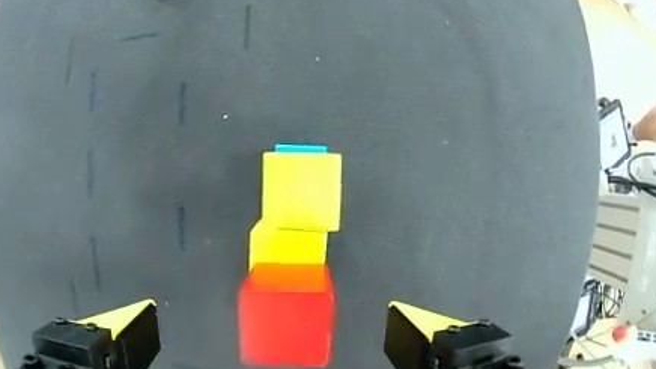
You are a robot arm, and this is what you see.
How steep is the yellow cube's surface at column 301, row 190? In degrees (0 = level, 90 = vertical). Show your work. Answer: Normal (right, down, forward): (0.08, 0.03, -1.00)
Up: (0.08, 0.05, -1.00)
Result: 1 deg
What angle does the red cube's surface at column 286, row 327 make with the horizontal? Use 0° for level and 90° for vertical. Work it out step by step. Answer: Normal (right, down, forward): (0.07, 0.04, -1.00)
Up: (0.08, 0.05, -1.00)
Result: 1 deg
